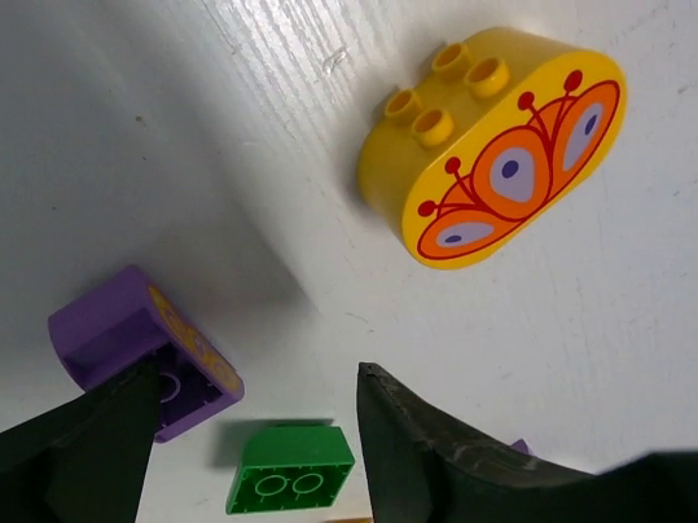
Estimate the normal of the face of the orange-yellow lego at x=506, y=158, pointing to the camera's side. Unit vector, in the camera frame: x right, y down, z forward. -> x=0.34, y=0.52, z=-0.79
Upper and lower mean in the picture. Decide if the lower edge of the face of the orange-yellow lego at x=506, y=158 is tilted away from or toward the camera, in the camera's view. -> away from the camera
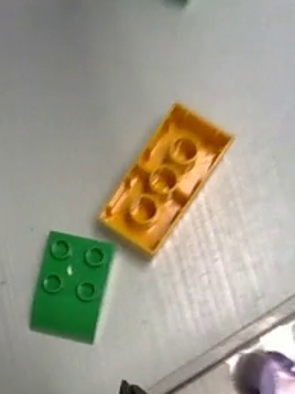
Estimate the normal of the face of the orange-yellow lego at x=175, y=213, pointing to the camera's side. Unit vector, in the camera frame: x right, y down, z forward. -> x=-0.12, y=-0.25, z=-0.96
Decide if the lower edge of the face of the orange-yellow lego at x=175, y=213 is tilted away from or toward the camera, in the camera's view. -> toward the camera
